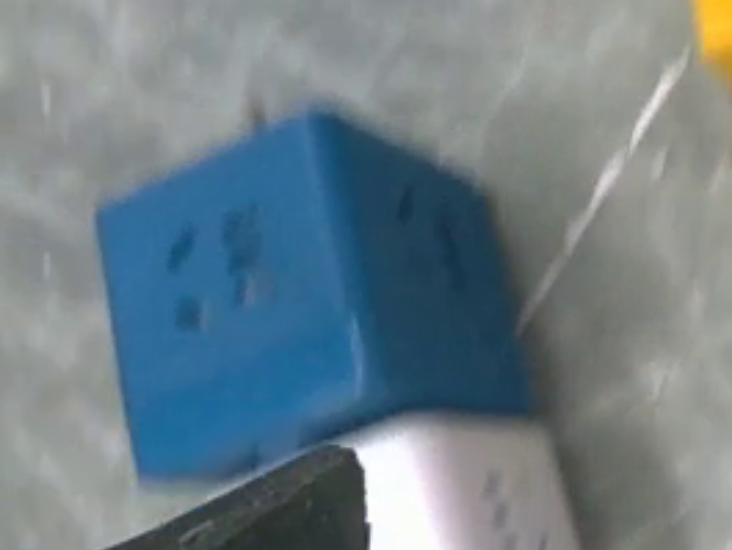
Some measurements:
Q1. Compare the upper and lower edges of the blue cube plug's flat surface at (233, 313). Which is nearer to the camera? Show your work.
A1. Normal (right, down, forward): (-0.57, -0.17, -0.80)
Result: lower

